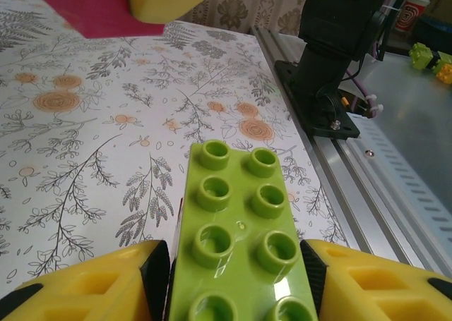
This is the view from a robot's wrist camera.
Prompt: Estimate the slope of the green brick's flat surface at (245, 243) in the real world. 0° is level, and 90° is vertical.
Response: 3 deg

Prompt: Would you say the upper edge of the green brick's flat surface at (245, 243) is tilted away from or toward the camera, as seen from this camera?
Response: away from the camera

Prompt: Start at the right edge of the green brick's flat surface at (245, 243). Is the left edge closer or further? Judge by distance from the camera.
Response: closer

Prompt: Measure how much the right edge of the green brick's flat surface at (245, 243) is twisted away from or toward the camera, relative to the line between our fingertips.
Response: away from the camera by 15 deg

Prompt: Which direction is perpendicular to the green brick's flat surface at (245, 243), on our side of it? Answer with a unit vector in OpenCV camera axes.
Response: x=0.23, y=-0.69, z=-0.68

